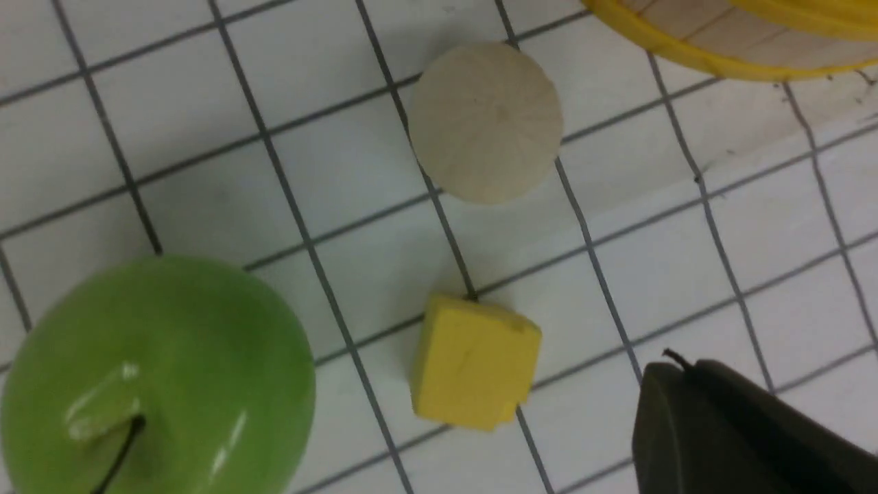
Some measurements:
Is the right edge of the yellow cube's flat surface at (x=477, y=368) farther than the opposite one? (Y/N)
Y
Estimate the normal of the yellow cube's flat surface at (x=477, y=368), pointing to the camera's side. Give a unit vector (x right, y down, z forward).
(0.08, 0.03, -1.00)
